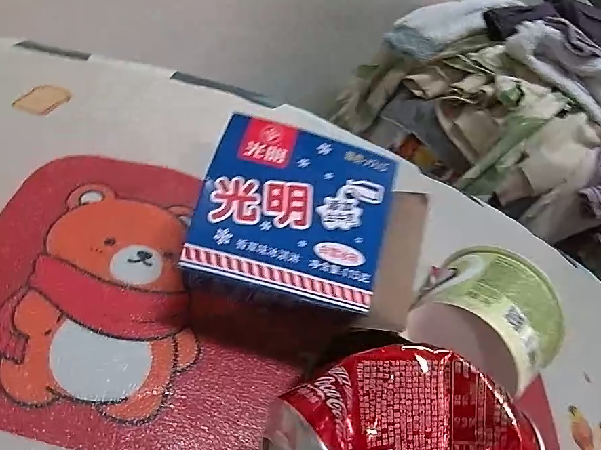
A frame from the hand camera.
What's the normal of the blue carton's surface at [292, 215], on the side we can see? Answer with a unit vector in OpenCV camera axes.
x=0.17, y=-0.32, z=-0.93
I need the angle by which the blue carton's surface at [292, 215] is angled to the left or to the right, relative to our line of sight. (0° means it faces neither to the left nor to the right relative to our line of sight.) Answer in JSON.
{"direction": "right", "degrees": 10}
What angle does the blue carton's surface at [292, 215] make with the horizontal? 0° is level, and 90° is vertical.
33 deg
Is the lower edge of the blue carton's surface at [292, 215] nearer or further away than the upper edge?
nearer
